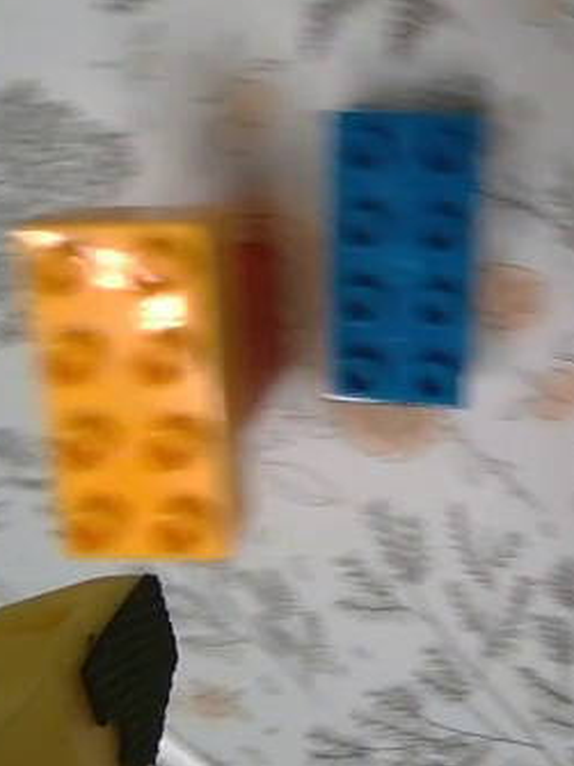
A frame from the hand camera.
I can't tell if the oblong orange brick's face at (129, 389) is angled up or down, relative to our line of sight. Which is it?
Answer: Down.
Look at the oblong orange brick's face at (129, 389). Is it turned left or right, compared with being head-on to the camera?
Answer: Left.
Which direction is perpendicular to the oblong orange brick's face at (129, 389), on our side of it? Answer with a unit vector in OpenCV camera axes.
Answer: [-0.18, 0.35, -0.92]
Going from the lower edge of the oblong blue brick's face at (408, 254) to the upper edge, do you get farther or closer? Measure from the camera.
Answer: Closer.
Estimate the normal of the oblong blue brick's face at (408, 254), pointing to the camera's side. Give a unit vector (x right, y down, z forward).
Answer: [-0.21, 0.34, -0.91]
